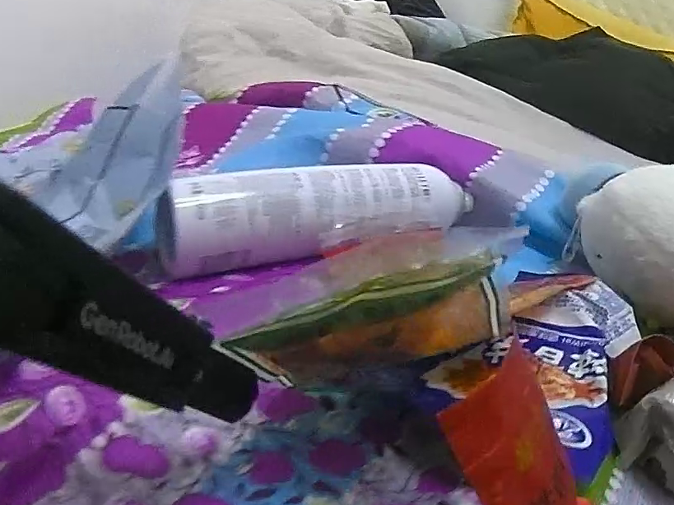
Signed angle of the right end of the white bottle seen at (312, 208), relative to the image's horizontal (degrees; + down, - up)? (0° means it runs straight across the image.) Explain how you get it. Ends: right (470, 191); left (157, 237)
Result: -8
